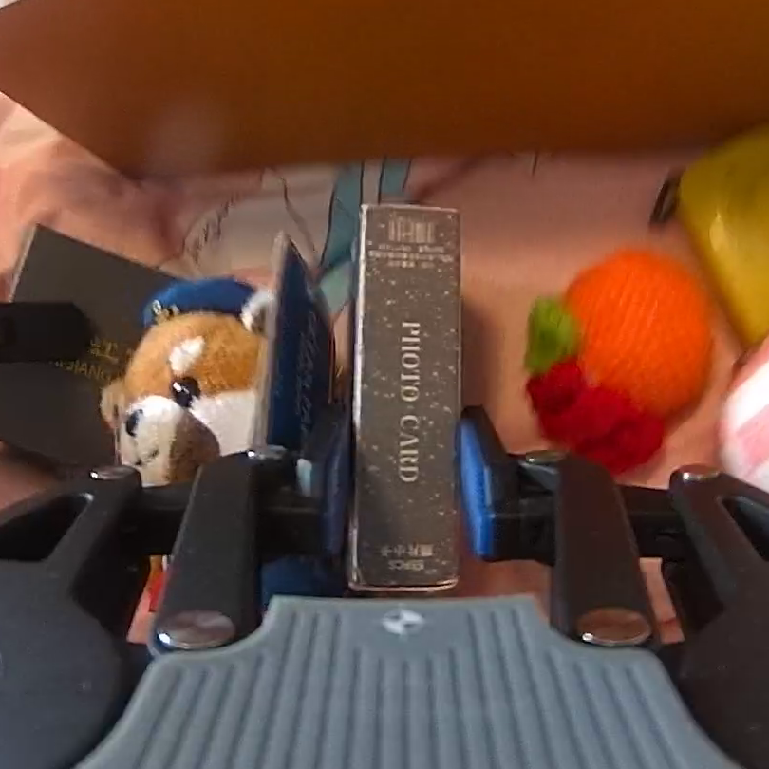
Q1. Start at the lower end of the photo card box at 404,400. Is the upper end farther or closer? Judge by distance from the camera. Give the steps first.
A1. Ends: upper 405,204; lower 402,594
Axis, lower to upper (right, down, forward): x=0.02, y=-0.97, z=0.24
Result: farther

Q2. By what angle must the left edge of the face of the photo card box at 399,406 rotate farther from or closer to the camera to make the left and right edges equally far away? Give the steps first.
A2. Normal (right, down, forward): x=0.07, y=-0.23, z=-0.97
Result: turn it farther from the camera by 5 deg

